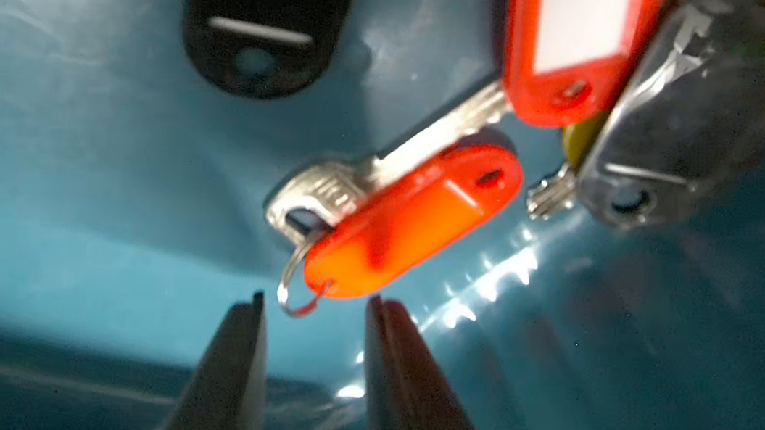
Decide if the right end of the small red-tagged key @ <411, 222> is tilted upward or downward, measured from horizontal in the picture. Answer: up
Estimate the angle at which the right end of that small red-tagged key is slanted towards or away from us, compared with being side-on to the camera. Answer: 13° towards
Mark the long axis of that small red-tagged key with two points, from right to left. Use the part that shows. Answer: <514, 155> and <308, 288>
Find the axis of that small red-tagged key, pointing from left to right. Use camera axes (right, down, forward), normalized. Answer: x=0.82, y=-0.51, z=-0.25
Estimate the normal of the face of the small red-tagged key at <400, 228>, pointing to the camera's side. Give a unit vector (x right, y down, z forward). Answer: x=0.22, y=0.71, z=-0.67
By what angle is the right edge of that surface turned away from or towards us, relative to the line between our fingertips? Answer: 5° away
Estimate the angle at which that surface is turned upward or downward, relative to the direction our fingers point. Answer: 2° down
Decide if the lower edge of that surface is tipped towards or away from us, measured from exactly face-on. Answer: away
